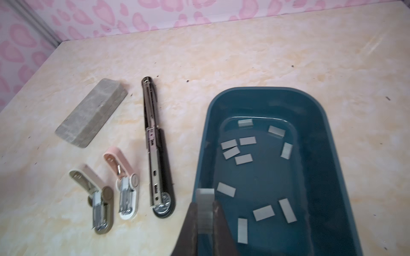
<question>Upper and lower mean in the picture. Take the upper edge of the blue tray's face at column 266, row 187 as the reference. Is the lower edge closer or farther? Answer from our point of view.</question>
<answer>Closer</answer>
